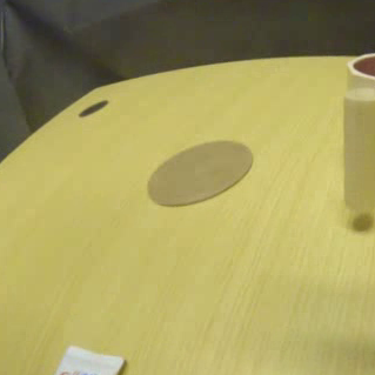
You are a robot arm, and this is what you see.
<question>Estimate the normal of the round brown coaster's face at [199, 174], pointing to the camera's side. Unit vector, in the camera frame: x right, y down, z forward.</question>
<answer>(-0.33, -0.78, -0.54)</answer>
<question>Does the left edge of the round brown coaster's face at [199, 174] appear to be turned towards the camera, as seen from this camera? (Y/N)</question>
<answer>N</answer>
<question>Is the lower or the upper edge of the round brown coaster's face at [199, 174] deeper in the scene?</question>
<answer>upper</answer>
